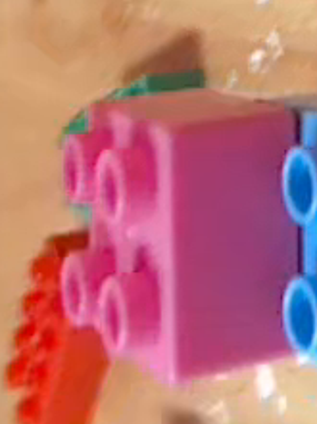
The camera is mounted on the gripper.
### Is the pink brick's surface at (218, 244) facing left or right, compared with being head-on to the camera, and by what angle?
24 deg right

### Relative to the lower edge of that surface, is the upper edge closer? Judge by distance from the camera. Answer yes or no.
Yes

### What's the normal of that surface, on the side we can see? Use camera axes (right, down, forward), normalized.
[0.37, 0.17, -0.91]

